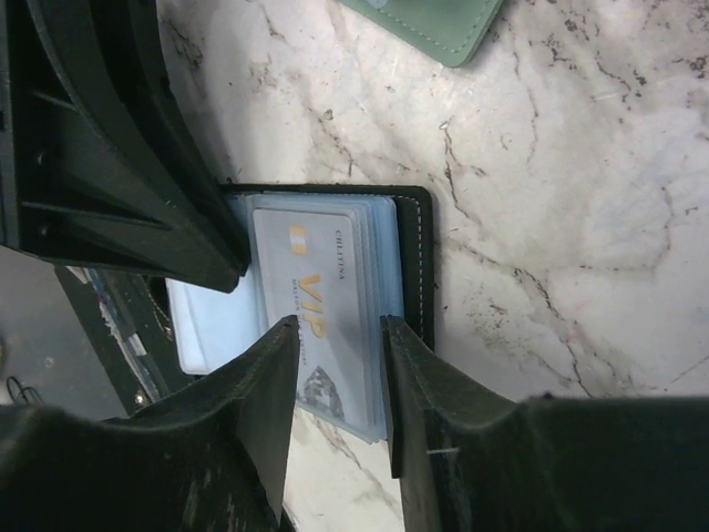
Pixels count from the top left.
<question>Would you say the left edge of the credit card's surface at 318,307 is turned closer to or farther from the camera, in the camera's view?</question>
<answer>Farther</answer>
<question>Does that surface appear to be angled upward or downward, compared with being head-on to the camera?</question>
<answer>Down</answer>
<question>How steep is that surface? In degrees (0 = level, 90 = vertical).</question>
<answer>3°</answer>
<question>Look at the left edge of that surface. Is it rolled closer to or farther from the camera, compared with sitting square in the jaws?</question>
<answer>Farther</answer>
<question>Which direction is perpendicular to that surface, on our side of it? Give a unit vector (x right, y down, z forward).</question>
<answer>x=-0.63, y=0.28, z=-0.73</answer>
